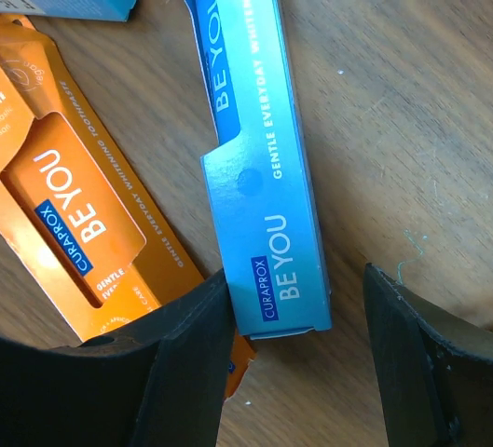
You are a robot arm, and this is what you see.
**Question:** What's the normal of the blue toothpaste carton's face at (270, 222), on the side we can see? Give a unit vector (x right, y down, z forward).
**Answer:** x=-0.28, y=0.11, z=-0.95

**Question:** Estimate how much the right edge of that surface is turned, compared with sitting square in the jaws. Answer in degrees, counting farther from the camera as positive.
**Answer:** -7

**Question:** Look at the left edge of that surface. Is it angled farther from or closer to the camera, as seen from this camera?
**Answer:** farther

